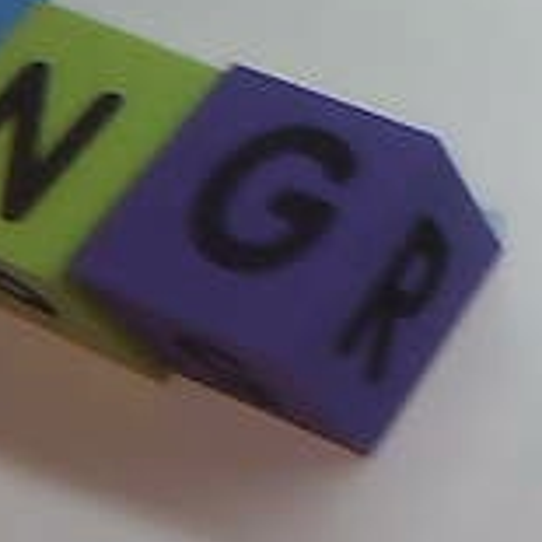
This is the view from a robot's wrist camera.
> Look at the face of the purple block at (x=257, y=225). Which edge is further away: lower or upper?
upper
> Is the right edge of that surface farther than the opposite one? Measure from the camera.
no
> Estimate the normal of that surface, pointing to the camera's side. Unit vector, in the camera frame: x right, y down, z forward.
x=-0.36, y=-0.45, z=-0.82
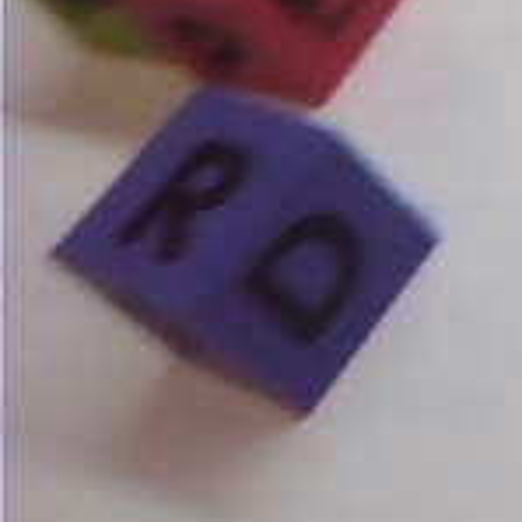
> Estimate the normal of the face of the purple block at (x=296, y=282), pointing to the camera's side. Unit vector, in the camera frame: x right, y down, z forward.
x=0.59, y=0.29, z=-0.75
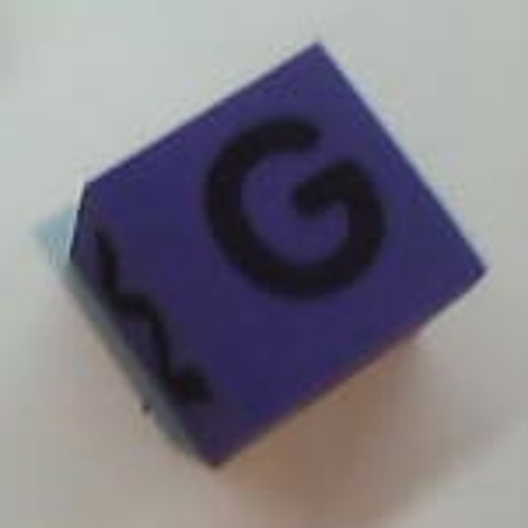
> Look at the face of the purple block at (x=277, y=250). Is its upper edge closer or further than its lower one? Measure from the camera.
further
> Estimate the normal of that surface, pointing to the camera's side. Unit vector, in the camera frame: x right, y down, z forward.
x=0.15, y=-0.25, z=-0.96
